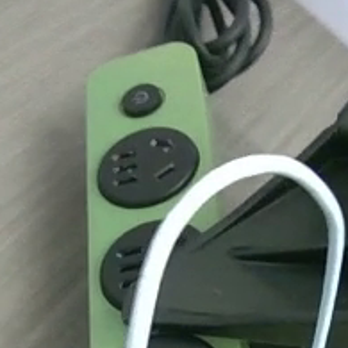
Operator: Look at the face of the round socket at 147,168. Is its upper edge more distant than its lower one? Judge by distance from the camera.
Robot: yes
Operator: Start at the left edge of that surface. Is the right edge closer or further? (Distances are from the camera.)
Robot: closer
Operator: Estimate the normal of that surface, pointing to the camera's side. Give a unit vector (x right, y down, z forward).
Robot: x=-0.20, y=-0.71, z=-0.68
